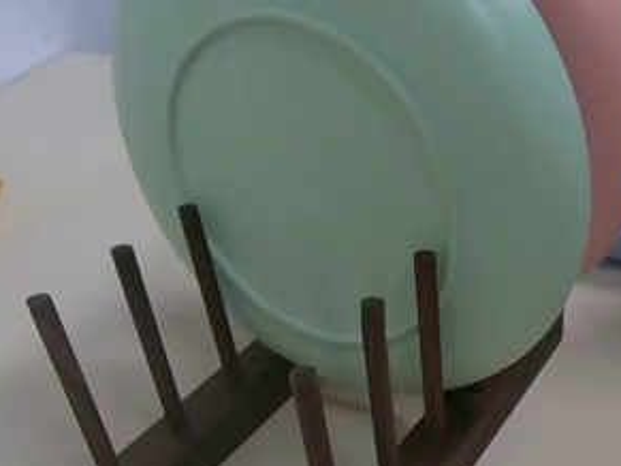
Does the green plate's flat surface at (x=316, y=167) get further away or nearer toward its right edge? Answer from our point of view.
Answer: nearer
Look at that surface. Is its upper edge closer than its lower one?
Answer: yes
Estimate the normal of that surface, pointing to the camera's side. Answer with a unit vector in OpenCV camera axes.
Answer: (-0.50, 0.41, -0.76)
